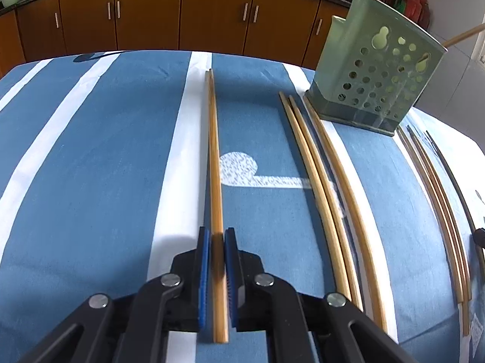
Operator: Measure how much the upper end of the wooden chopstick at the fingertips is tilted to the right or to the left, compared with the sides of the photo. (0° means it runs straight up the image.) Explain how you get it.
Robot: Ends: upper (211, 69); lower (221, 343)
Result: 2 degrees left.
